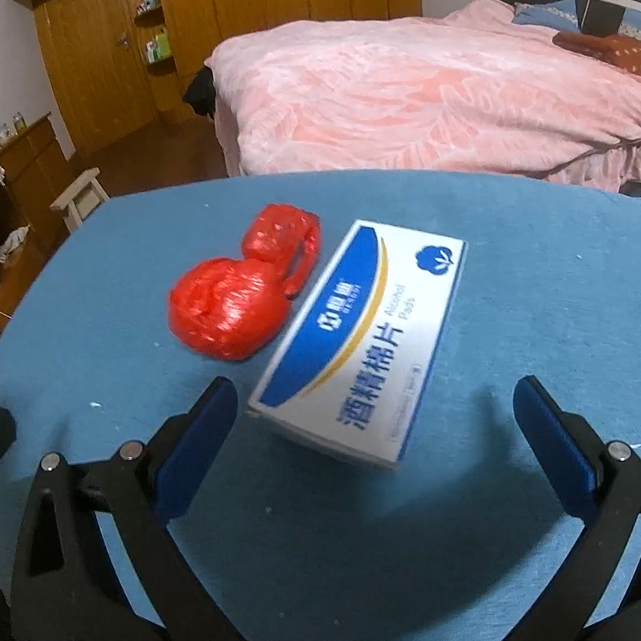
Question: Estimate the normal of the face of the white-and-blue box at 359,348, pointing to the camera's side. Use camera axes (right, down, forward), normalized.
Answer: [-0.19, -0.57, -0.80]

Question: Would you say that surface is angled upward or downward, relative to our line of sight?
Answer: Upward

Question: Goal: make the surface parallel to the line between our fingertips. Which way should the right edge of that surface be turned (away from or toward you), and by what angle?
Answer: Turn it away from me by 4 deg

